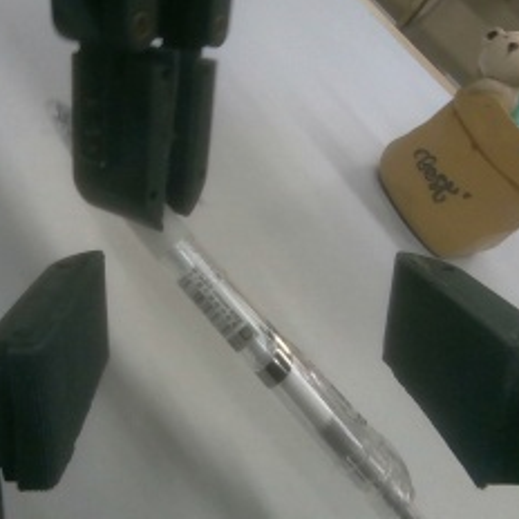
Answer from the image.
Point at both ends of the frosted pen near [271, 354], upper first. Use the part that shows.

[146, 220] and [421, 514]

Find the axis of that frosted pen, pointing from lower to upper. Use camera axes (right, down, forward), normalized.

x=-0.69, y=-0.73, z=0.00

